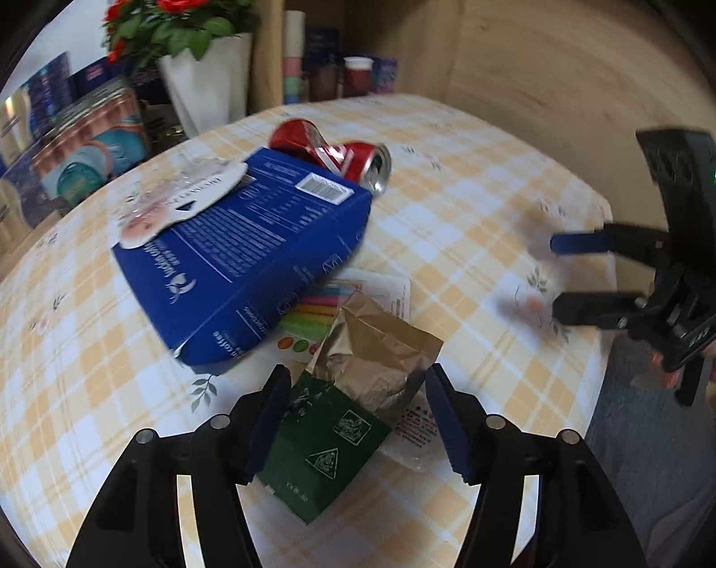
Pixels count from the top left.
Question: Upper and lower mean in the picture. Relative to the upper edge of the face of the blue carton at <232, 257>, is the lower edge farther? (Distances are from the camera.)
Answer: No

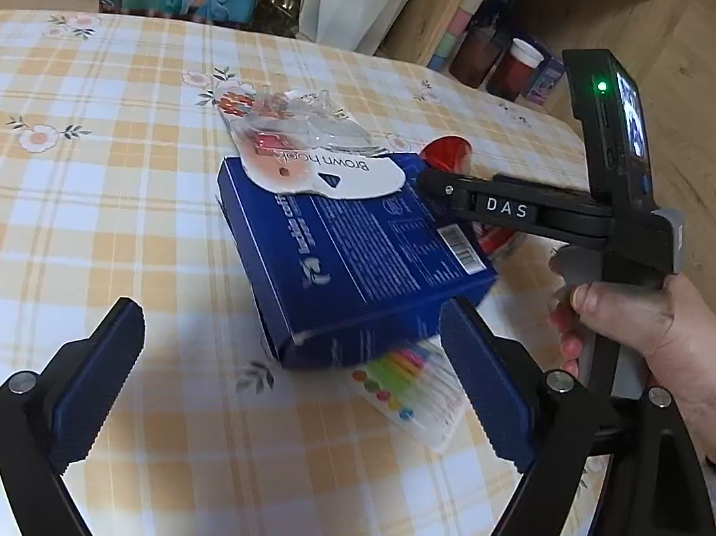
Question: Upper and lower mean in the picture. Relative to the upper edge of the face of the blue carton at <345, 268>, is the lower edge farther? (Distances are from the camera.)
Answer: No

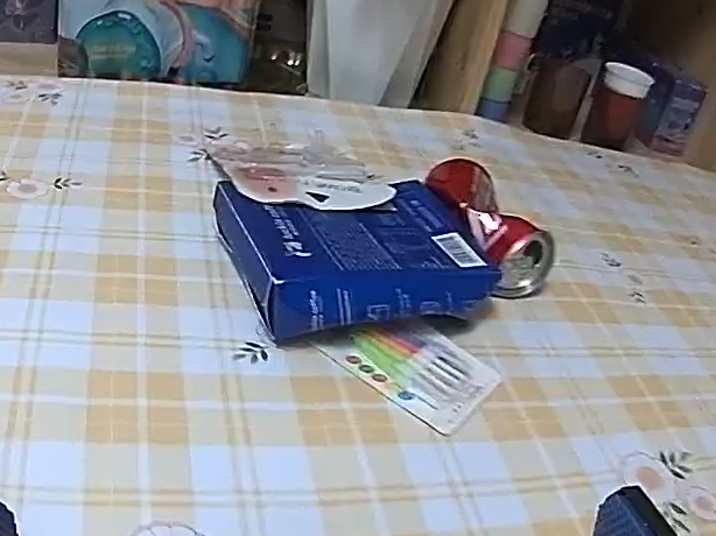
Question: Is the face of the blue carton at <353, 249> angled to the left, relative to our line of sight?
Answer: No

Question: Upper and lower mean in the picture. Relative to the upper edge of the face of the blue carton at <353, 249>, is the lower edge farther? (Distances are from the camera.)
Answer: No

